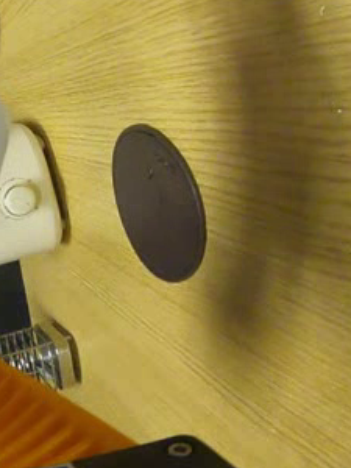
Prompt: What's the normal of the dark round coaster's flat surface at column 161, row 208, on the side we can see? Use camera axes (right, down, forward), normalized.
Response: (-0.82, 0.26, -0.50)

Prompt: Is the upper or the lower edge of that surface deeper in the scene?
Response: Lower.

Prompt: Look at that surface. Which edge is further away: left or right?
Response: Left.

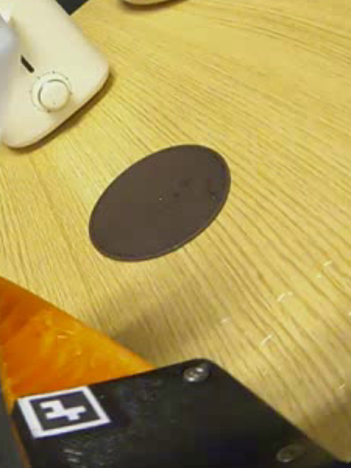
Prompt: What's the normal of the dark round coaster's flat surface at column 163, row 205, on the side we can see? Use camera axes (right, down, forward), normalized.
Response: (-0.37, -0.55, -0.75)

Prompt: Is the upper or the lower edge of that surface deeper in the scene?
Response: Upper.

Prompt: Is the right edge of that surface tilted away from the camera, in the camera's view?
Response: Nope.

